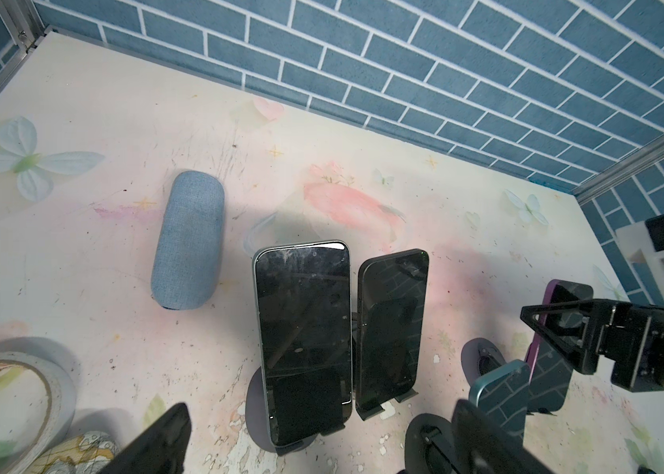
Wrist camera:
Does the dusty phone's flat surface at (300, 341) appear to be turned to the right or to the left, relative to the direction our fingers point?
right
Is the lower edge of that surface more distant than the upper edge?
yes
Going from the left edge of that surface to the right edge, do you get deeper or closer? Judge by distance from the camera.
deeper
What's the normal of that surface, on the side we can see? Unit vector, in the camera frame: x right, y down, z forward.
[0.41, 0.11, -0.90]
